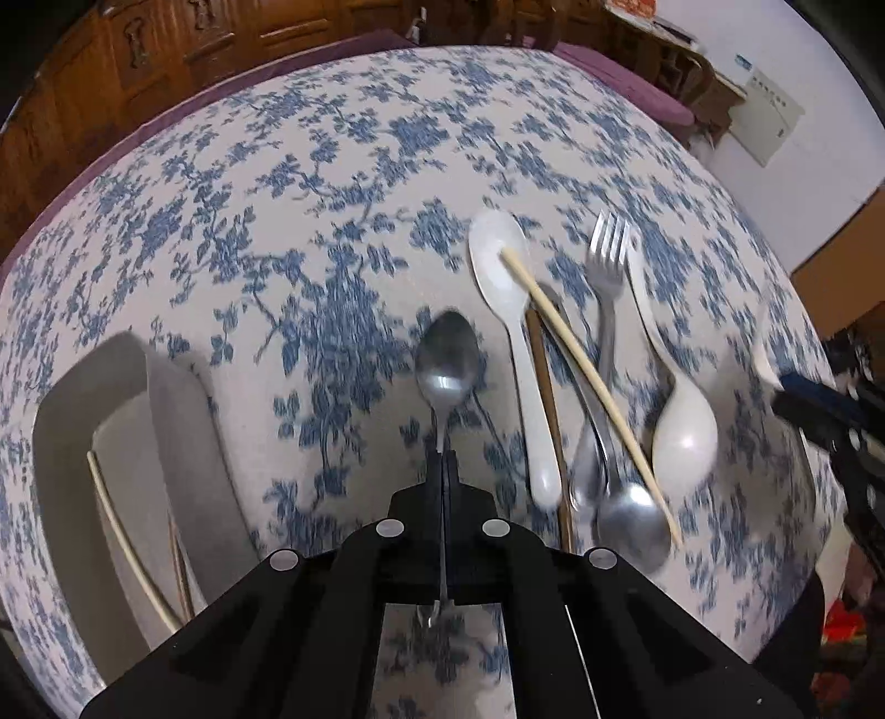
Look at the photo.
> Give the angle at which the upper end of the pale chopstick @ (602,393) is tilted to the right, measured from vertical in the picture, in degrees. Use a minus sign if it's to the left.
-31
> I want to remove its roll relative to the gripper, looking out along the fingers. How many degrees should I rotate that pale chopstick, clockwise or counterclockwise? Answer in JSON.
{"turn": "CW", "degrees": 34}
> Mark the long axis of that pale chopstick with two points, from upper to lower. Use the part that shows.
(502,248) and (681,548)
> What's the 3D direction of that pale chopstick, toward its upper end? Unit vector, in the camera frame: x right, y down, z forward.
(-0.51, -0.83, 0.22)
